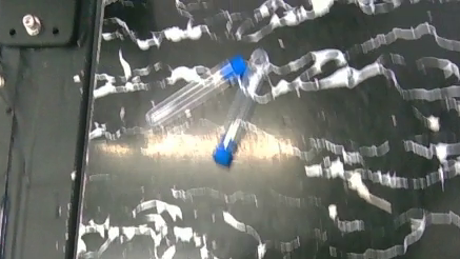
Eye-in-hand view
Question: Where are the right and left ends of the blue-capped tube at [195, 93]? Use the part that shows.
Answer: [246, 63] and [148, 123]

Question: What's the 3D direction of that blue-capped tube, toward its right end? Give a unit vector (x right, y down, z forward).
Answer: [0.87, -0.49, 0.02]

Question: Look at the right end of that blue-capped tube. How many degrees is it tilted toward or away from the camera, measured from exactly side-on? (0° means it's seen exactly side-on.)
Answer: 0 degrees

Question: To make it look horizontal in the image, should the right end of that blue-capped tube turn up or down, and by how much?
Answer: Turn it 32 degrees down

